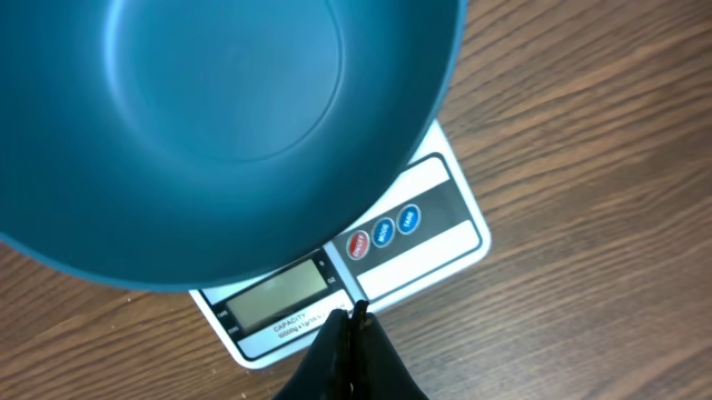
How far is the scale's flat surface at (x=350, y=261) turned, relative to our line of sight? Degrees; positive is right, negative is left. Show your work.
Normal (right, down, forward): [0.02, 0.18, -0.98]
Result: 1
